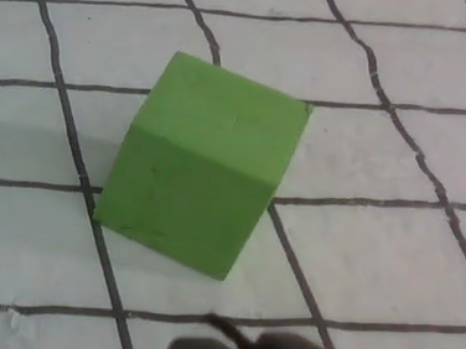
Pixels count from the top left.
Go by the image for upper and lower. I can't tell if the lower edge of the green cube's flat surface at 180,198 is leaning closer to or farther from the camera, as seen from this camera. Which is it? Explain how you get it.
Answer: Normal (right, down, forward): (-0.26, 0.58, -0.78)
Result: Farther from the camera
